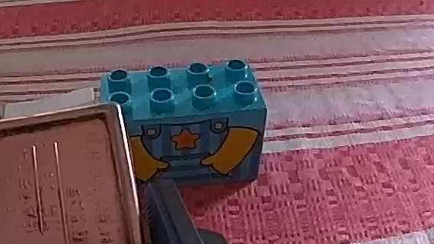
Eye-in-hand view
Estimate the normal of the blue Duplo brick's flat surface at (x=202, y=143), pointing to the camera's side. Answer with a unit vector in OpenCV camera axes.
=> x=0.18, y=0.58, z=-0.80
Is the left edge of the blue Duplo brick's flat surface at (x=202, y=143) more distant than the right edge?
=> No
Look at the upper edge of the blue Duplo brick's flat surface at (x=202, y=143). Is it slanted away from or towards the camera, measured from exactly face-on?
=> Towards the camera
